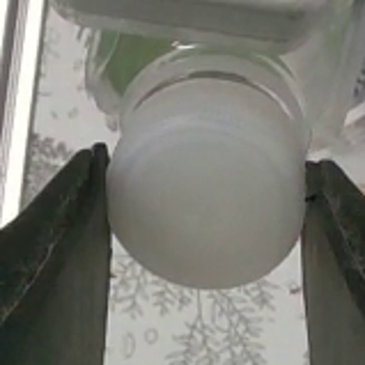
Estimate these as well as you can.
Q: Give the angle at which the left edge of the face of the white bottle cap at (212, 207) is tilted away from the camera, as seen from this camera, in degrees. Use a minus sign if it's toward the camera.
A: 3
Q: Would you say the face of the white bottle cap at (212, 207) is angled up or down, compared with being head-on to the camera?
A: down
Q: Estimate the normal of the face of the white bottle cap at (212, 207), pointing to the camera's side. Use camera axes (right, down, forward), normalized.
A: [-0.07, 0.46, -0.88]
